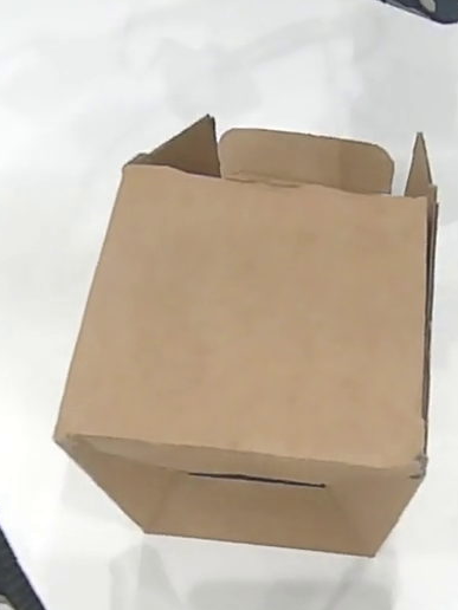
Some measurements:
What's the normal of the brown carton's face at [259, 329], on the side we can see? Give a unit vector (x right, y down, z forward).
x=-0.06, y=-0.60, z=-0.80
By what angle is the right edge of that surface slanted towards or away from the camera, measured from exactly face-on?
1 degree towards
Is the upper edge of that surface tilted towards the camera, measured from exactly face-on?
no
